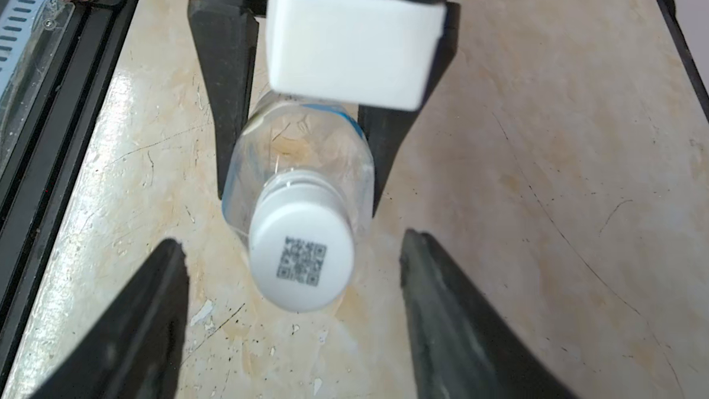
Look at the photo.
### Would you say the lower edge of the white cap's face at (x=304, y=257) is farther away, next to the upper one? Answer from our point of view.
yes

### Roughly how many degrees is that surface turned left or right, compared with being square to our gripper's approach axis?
0 degrees

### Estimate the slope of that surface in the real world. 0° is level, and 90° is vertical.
32 degrees

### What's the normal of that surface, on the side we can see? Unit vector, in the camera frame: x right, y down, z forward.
[0.13, 0.37, -0.92]

